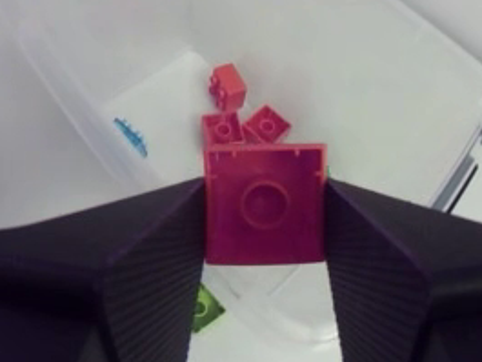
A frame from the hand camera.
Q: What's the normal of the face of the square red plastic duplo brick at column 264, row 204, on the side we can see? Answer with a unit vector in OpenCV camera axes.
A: [-0.05, 0.17, -0.98]
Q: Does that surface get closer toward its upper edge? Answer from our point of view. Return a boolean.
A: true
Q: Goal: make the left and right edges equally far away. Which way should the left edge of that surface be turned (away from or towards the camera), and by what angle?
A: 0°
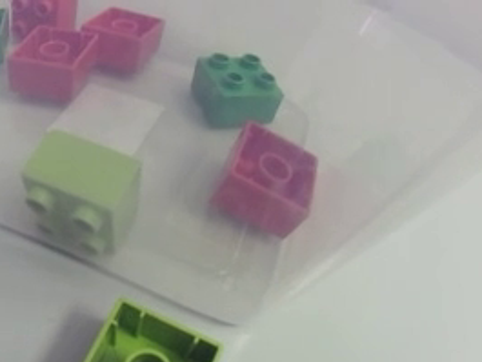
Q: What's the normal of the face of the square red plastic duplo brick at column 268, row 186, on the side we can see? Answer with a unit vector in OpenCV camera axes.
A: [-0.27, 0.73, -0.62]
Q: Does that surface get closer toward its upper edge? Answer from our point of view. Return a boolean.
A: true
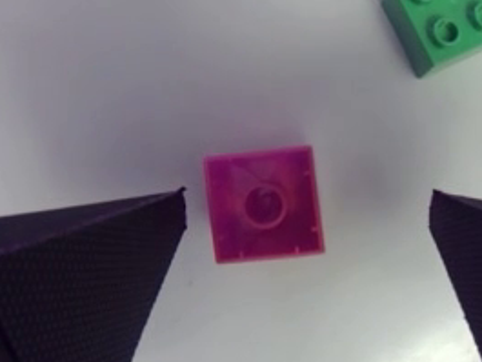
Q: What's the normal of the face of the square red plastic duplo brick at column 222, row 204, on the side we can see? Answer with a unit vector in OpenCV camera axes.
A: [-0.18, -0.03, -0.98]
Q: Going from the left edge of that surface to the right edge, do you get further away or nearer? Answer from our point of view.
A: nearer
